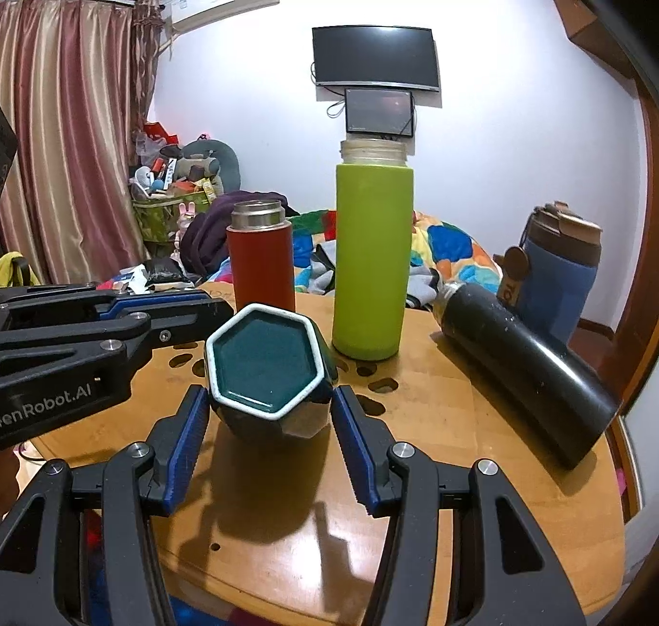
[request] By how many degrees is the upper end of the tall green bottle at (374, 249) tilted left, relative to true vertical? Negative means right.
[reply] -1
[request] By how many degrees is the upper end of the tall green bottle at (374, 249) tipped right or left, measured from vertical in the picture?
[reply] 4 degrees right
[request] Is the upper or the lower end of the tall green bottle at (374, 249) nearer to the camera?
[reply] The upper end
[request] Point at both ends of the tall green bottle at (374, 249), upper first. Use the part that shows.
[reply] (377, 139) and (361, 360)
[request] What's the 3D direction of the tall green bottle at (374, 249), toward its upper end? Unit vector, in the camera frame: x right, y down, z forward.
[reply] x=0.05, y=-0.88, z=-0.46
